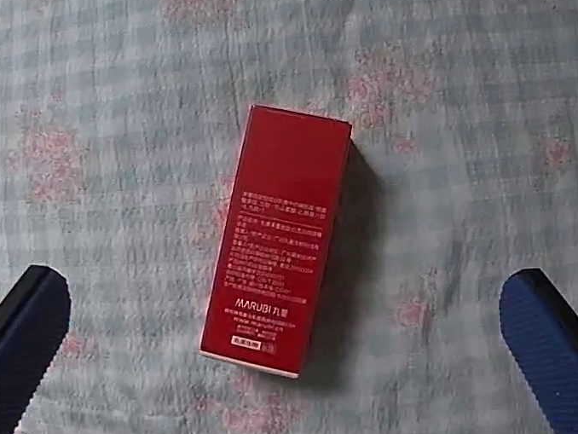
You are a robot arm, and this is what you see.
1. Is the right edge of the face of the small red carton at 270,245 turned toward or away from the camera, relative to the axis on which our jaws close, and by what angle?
6 degrees toward
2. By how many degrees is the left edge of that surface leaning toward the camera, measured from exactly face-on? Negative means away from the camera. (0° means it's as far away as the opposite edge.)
-7
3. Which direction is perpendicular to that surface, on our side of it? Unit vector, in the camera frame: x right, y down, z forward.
[-0.09, -0.03, -1.00]
